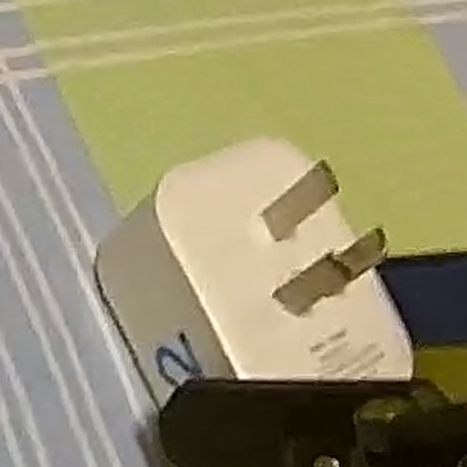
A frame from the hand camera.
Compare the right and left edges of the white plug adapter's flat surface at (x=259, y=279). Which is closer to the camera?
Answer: the left edge
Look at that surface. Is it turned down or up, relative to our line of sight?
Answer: up
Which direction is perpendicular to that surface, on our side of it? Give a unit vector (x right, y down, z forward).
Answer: (0.54, -0.44, -0.71)
